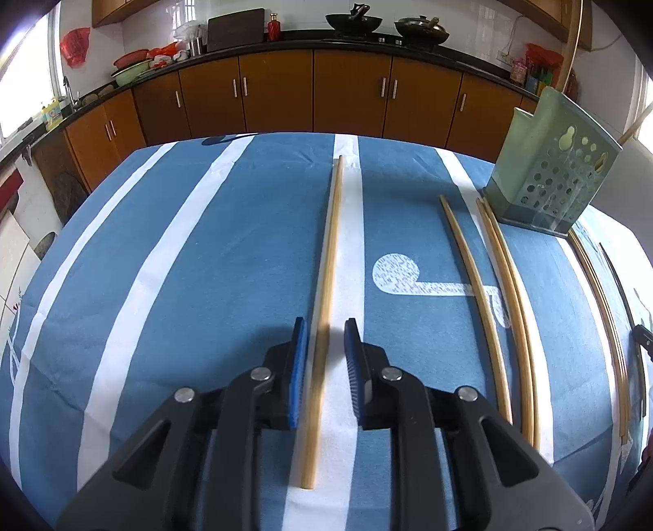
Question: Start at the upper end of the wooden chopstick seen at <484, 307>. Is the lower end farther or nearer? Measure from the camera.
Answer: nearer

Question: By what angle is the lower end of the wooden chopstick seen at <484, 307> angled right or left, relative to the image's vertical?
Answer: 16° right

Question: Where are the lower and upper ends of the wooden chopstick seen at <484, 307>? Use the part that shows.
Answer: <506, 424> and <440, 195>

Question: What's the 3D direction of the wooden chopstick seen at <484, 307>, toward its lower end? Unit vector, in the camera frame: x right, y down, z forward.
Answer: (-0.04, 0.78, -0.63)

